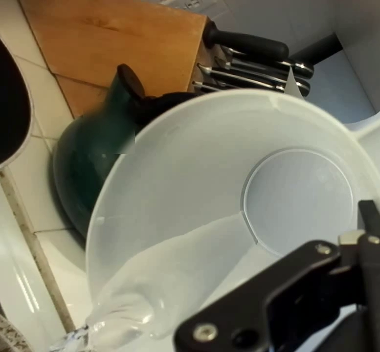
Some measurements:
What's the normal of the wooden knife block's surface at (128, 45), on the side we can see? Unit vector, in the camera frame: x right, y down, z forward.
(-0.46, -0.07, -0.88)
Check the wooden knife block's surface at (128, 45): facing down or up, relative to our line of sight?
up
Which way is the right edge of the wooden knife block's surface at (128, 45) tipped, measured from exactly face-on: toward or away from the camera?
toward
